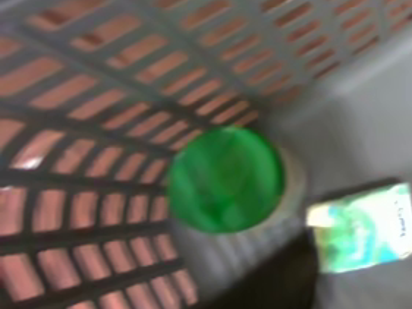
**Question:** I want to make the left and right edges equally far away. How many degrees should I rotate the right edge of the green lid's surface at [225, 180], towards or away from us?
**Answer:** Turn it 18° away from us

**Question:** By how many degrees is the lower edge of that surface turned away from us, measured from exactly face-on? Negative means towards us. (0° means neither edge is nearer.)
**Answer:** -4

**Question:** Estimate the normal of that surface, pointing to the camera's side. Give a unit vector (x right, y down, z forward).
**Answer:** x=-0.34, y=-0.12, z=-0.93

